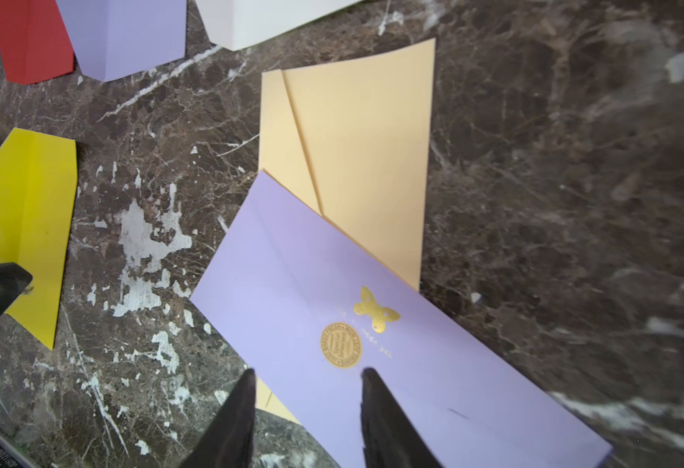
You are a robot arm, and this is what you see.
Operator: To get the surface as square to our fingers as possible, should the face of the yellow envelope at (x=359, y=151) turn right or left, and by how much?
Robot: turn it right by 24°
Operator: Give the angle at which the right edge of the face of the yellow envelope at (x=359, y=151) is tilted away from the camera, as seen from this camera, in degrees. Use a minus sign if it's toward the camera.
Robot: -11
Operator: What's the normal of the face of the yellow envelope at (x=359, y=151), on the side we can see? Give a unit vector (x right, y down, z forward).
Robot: (-0.25, -0.02, -0.97)
